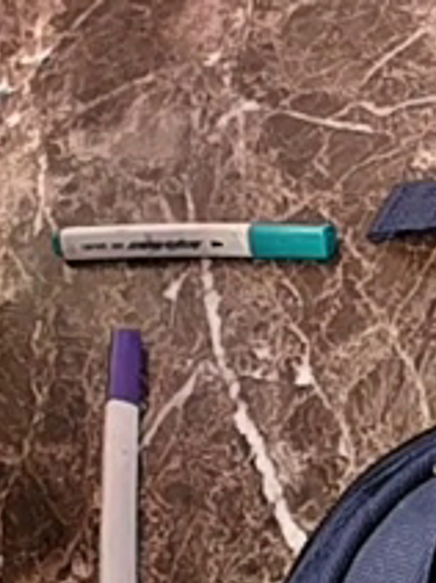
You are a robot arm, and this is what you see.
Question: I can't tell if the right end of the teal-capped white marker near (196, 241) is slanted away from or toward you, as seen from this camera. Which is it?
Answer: toward

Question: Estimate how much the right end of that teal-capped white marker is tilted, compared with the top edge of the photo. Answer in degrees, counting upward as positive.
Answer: 1

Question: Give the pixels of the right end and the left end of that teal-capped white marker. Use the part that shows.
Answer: (338, 243) and (53, 245)

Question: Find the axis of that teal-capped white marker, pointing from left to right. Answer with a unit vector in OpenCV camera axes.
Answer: (0.87, 0.04, -0.50)

